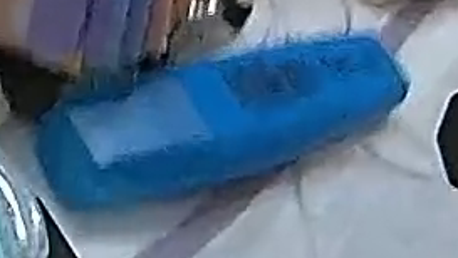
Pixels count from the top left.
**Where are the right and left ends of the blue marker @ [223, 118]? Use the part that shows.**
[403, 60] and [38, 170]

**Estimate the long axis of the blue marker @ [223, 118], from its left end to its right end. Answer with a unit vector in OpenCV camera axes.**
(0.67, -0.19, 0.72)

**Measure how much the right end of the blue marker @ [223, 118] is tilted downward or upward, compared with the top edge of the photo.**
upward by 17°

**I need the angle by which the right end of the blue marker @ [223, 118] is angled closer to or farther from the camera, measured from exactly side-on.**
farther from the camera by 48°

